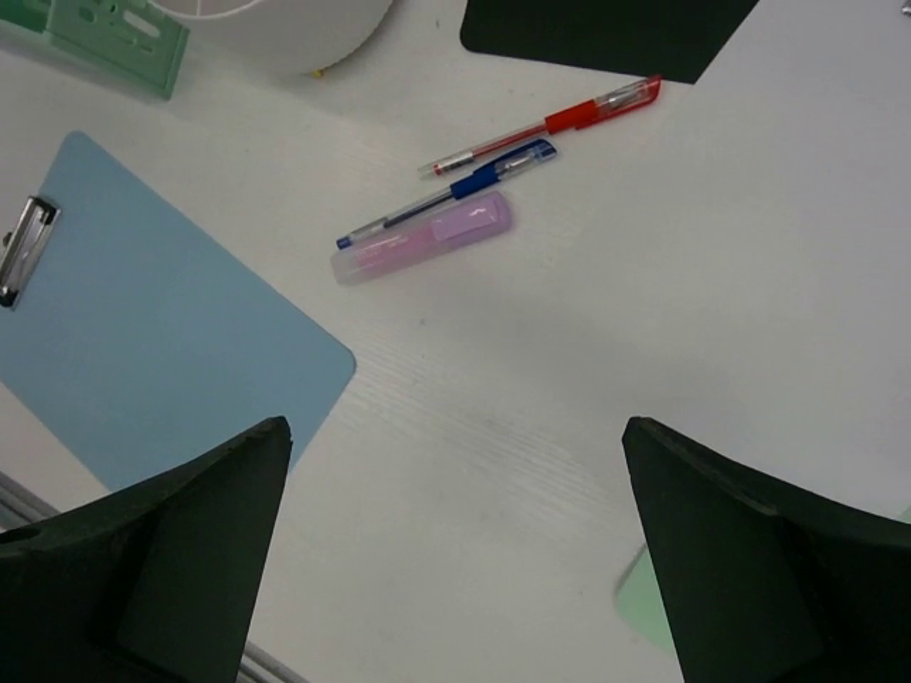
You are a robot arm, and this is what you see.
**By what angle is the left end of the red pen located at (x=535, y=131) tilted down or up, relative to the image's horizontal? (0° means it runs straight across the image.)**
down by 20 deg

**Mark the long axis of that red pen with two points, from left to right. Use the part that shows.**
(x=419, y=173) and (x=662, y=86)

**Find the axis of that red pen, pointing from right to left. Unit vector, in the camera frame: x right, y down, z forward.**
x=-0.92, y=0.24, z=0.30

